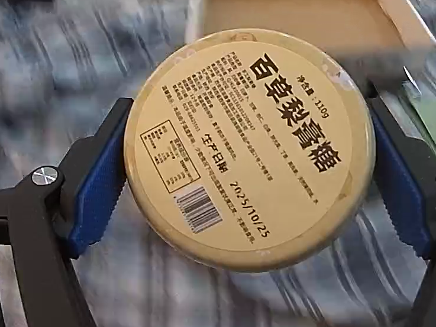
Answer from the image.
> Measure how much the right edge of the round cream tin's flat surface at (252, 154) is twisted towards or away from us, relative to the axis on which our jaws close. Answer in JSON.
{"direction": "towards", "degrees": 7}
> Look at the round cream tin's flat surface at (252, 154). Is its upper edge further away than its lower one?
Yep.
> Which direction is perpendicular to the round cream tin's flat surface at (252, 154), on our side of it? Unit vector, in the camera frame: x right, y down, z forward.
(-0.18, -0.20, -0.96)
